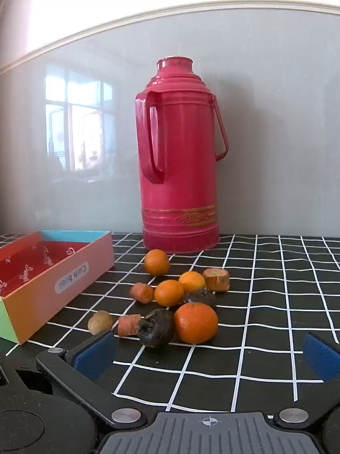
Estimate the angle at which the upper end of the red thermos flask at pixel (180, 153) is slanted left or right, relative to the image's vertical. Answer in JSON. {"direction": "left", "degrees": 1}
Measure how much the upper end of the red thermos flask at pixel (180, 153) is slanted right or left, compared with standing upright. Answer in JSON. {"direction": "right", "degrees": 2}
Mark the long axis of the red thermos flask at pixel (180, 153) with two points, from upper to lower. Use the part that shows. (180, 56) and (182, 252)
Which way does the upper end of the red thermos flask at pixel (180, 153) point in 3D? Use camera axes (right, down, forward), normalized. (-0.04, -0.97, -0.24)
